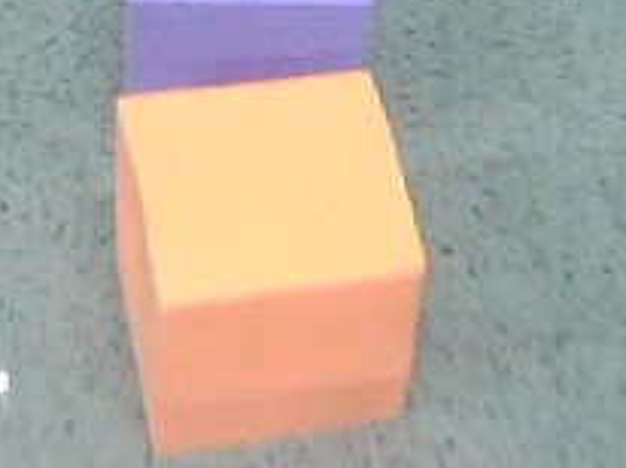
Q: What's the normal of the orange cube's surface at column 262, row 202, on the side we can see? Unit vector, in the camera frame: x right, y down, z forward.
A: x=0.08, y=-0.61, z=-0.79
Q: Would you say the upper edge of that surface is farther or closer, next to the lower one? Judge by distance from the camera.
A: farther
